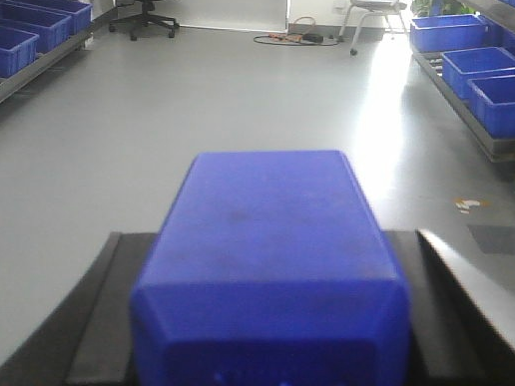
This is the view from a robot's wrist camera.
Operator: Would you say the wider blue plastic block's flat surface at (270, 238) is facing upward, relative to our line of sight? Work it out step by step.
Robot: Normal (right, down, forward): (-0.06, -0.88, -0.47)
Result: yes
